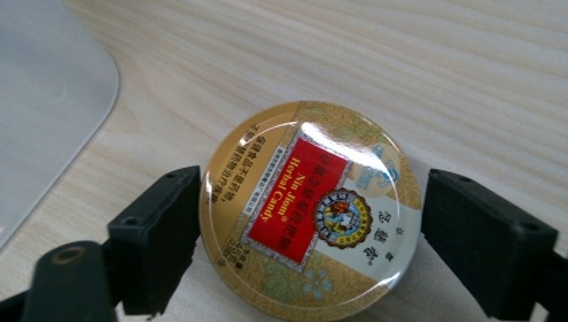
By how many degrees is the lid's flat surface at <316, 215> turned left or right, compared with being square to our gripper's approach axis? Left by 2°
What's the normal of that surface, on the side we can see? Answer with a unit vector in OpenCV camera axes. (-0.02, -0.28, -0.96)
